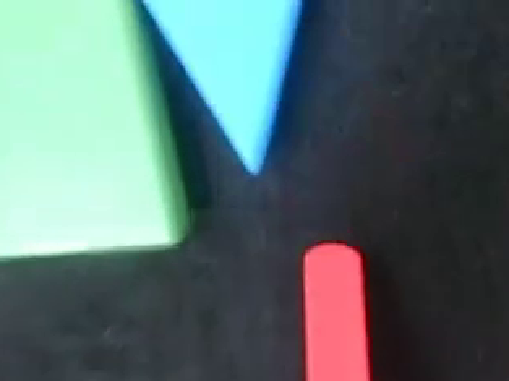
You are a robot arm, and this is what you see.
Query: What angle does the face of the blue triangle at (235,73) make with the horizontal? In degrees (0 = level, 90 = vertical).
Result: 5°
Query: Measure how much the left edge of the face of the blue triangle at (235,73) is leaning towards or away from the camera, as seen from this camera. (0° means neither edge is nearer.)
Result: 8° away
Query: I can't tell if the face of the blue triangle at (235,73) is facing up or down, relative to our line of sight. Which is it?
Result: down
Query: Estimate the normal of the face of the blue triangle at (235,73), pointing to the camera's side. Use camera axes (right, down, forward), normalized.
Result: [-0.11, 0.34, -0.93]
